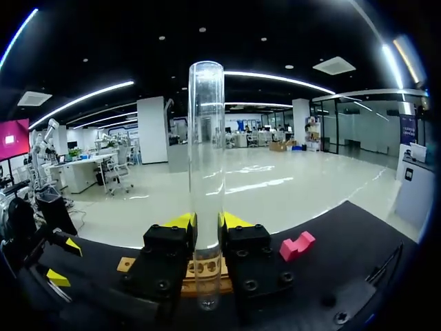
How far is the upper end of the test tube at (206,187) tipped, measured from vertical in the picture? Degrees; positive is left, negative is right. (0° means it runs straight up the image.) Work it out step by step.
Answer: Ends: upper (205,61); lower (210,310)
Result: 1
